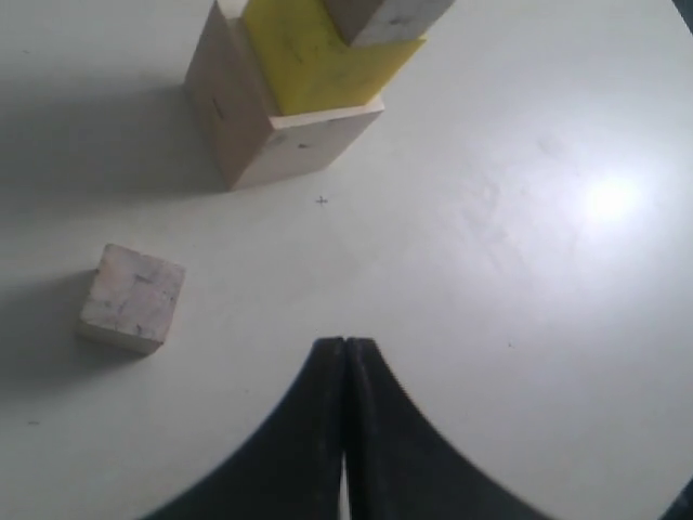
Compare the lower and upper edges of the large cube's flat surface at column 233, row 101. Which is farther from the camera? lower
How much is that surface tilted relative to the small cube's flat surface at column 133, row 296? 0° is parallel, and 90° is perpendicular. 89 degrees
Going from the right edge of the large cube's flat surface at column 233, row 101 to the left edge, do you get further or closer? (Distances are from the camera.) further
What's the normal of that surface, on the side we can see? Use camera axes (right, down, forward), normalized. x=-0.77, y=0.30, z=-0.56
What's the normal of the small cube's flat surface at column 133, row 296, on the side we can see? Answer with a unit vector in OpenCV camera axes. x=0.47, y=-0.30, z=-0.83
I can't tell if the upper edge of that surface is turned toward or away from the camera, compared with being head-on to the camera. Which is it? away
